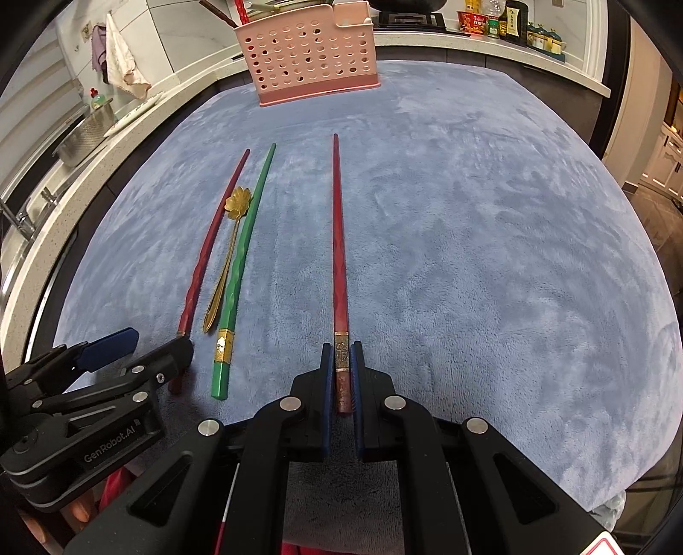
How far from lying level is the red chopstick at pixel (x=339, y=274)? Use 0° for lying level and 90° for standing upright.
1 deg

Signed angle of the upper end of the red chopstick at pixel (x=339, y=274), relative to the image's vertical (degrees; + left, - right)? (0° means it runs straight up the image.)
2

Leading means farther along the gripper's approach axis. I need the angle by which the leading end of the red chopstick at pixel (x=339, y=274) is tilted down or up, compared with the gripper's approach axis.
up by 44 deg

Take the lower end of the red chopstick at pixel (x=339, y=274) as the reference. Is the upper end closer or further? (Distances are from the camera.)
further

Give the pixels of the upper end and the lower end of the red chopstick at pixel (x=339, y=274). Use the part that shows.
(x=335, y=133) and (x=344, y=415)

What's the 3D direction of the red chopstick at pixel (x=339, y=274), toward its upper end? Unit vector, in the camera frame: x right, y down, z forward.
x=-0.03, y=-0.84, z=0.54

